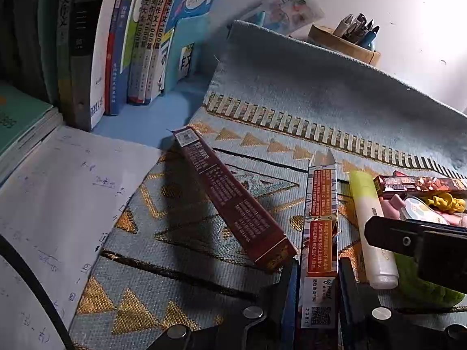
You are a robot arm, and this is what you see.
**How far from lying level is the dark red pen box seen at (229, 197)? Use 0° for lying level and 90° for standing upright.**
6 degrees.

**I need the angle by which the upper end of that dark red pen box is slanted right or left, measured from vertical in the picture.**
37 degrees left.

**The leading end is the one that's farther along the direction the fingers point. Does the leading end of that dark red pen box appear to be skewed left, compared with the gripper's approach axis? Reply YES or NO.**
YES

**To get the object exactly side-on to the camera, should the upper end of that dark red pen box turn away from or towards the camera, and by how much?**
Turn it 49 degrees towards the camera.

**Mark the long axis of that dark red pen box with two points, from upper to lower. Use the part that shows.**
(180, 126) and (283, 265)

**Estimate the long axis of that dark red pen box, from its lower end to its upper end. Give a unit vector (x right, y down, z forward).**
(-0.45, -0.54, 0.71)

